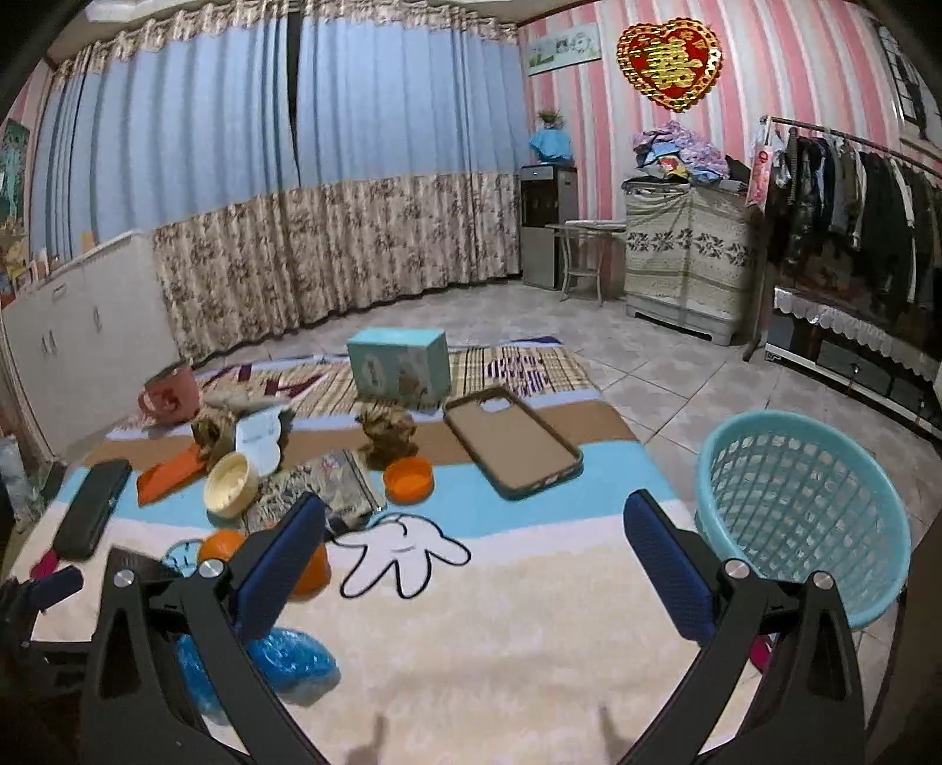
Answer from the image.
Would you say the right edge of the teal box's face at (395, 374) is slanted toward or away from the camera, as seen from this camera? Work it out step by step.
Normal (right, down, forward): (-0.35, 0.42, -0.84)
Result: toward
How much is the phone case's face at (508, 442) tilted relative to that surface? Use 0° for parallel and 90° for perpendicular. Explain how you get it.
Normal (right, down, forward): (-0.08, -0.89, -0.45)
Other normal: (-0.35, 0.42, -0.84)
Result: 88°
